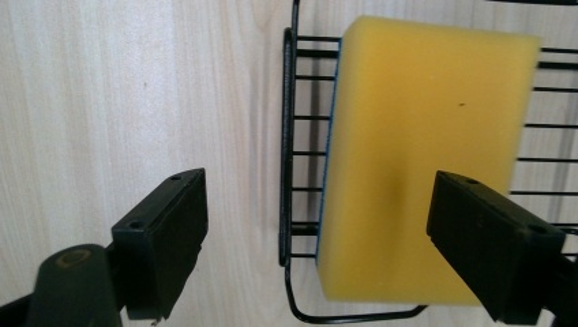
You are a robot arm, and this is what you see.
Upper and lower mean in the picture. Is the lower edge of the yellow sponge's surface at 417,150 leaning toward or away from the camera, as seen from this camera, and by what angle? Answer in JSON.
{"direction": "away", "degrees": 8}

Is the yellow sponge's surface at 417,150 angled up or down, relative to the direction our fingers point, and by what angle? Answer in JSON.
{"direction": "up", "degrees": 8}

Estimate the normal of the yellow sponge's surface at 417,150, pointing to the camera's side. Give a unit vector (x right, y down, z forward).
x=0.04, y=0.17, z=-0.99

